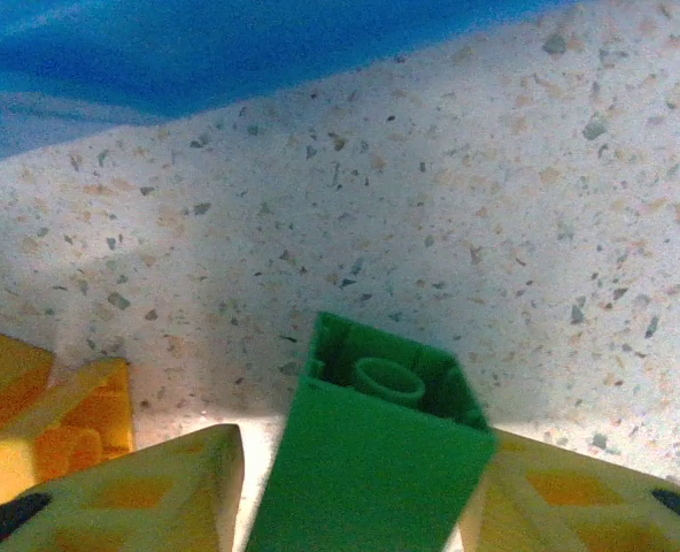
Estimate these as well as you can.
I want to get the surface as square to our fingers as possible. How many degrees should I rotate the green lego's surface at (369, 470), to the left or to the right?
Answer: Turn it left by 1 deg
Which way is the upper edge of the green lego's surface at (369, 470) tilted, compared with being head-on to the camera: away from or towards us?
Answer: Towards
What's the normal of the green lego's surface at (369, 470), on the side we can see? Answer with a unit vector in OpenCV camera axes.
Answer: (0.01, 0.24, -0.97)
